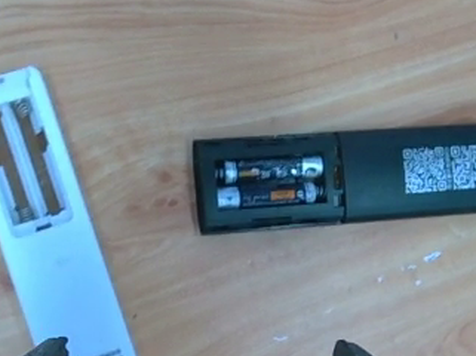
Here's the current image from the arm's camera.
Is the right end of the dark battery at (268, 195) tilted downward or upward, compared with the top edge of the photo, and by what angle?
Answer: Up by 4 degrees
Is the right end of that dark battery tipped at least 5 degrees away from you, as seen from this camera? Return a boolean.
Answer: True
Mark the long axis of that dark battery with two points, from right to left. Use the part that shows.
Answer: (321, 191) and (217, 198)
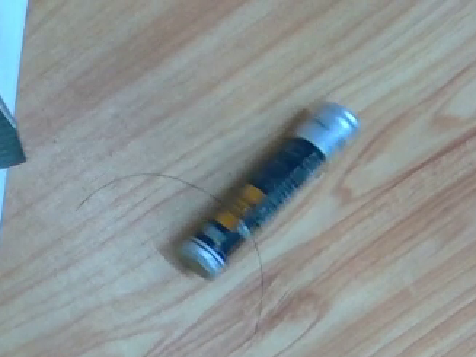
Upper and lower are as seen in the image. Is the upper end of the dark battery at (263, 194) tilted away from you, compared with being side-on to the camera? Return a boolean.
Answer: True
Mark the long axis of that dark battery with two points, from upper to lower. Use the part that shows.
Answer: (346, 108) and (192, 269)
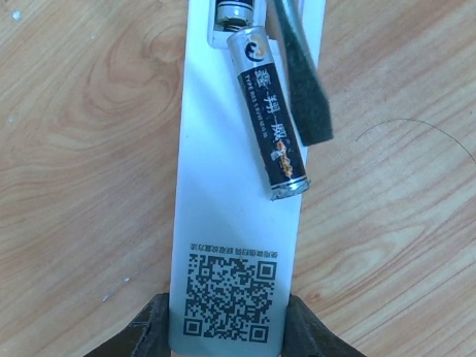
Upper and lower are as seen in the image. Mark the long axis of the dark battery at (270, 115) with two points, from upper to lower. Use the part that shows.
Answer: (244, 28) and (293, 195)
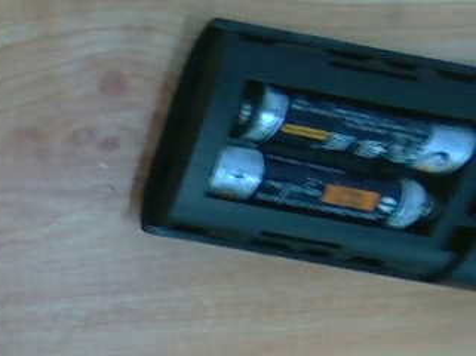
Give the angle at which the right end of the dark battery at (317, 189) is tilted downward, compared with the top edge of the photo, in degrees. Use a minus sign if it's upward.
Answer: 11
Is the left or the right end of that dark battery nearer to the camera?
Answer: Left
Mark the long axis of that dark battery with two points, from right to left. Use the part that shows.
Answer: (438, 213) and (214, 168)
